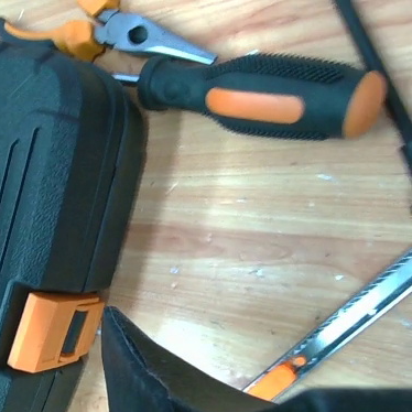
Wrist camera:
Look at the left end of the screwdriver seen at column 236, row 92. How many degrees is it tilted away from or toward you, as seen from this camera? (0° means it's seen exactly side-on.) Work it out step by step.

Ends: left column 113, row 76; right column 380, row 110
Axis, right to left (right, down, forward): [-0.83, -0.31, 0.46]
Result: Away by 31 deg

